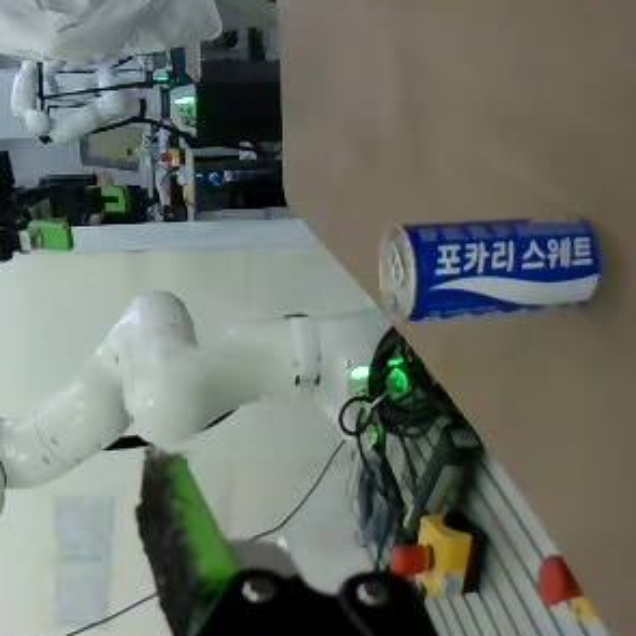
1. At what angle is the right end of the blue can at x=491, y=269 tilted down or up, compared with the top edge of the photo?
4 deg up
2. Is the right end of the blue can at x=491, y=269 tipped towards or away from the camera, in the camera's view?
away
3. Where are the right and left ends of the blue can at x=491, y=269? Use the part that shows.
x=600, y=261 and x=381, y=276
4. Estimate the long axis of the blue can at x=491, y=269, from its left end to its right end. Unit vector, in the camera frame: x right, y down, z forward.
x=0.96, y=-0.06, z=0.26
